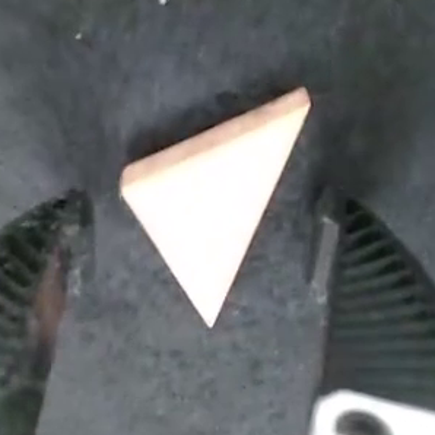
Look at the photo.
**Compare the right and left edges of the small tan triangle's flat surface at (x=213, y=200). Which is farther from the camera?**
right

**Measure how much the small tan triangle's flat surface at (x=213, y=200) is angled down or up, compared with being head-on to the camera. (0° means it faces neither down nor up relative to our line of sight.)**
down by 32°

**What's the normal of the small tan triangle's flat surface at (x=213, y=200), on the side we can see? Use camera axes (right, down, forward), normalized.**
x=0.14, y=0.55, z=-0.82

